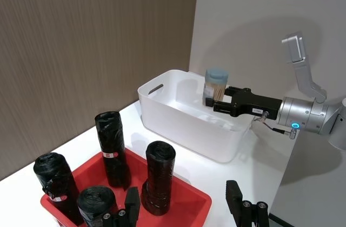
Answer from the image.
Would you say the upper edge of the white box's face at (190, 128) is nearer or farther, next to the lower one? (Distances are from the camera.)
Nearer
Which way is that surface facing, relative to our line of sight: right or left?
Left
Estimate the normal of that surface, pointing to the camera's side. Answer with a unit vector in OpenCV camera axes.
x=-0.55, y=0.51, z=-0.66
